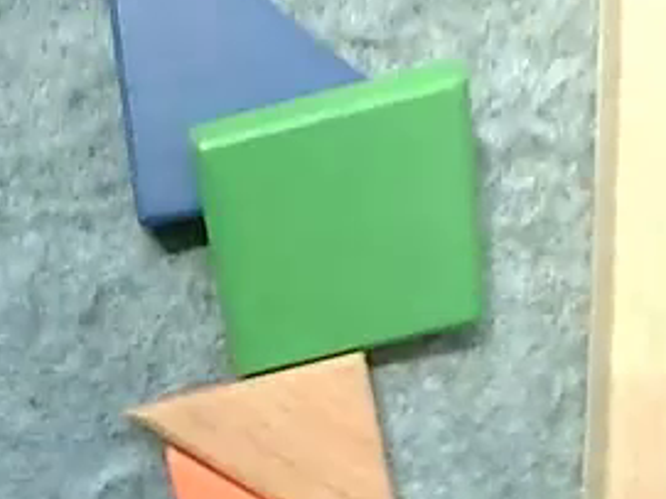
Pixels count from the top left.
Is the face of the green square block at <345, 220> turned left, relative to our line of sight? No
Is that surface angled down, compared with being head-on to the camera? Yes
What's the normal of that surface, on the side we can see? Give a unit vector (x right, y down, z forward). x=0.20, y=0.29, z=-0.94
